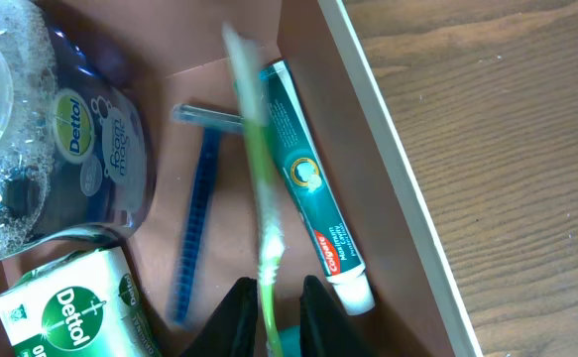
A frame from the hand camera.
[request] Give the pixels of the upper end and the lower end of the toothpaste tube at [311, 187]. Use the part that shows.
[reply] [265, 67] and [359, 314]
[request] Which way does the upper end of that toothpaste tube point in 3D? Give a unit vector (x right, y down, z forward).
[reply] [-0.34, -0.92, 0.19]
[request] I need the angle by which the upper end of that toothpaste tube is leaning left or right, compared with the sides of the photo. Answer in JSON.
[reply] {"direction": "left", "degrees": 21}
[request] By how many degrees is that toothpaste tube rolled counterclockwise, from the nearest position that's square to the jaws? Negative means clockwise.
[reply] 25
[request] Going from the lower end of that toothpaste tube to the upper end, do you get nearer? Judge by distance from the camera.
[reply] No
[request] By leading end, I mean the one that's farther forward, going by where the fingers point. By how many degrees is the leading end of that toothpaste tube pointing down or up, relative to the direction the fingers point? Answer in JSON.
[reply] {"direction": "up", "degrees": 51}
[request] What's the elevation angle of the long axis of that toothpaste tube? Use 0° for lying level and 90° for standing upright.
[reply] 6°
